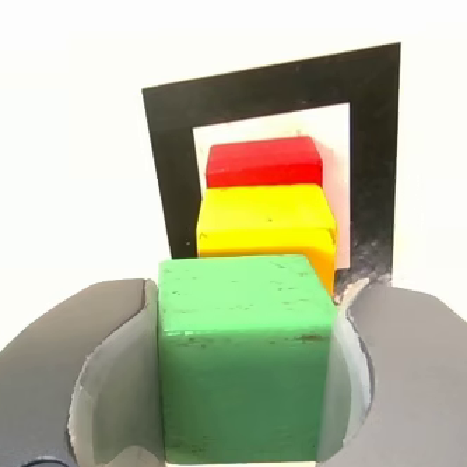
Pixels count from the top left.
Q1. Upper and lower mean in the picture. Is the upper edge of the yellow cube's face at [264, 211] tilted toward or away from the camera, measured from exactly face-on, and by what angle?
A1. 70 degrees away.

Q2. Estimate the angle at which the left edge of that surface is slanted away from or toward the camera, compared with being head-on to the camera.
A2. 3 degrees away.

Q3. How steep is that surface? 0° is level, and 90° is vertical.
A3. 89 degrees.

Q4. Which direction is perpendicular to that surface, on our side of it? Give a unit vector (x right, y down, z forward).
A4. x=-0.04, y=-0.93, z=-0.37

